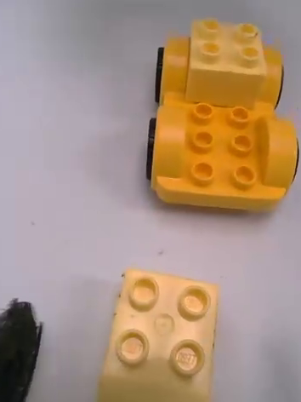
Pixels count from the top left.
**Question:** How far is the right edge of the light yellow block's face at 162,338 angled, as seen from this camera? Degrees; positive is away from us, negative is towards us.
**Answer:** 2

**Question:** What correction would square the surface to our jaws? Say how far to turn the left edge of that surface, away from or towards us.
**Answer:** turn it away from us by 4 degrees

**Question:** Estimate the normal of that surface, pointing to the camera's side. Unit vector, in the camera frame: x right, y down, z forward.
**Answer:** [0.00, -0.49, -0.87]

